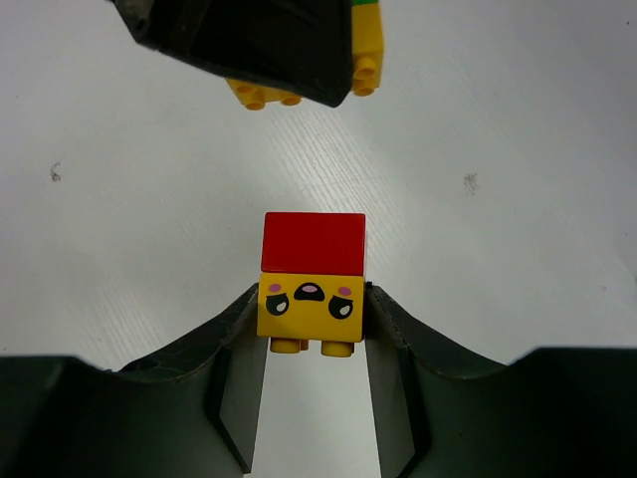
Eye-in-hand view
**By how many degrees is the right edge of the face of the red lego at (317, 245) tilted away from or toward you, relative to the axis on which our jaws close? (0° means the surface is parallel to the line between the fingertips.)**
Toward by 4°.

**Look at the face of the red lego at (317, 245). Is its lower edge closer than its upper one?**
Yes.

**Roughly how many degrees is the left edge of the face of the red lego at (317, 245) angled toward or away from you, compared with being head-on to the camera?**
Away by 5°.

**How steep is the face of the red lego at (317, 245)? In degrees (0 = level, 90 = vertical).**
7°.

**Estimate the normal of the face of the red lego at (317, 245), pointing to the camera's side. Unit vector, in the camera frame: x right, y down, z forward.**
(-0.09, -0.18, -0.98)

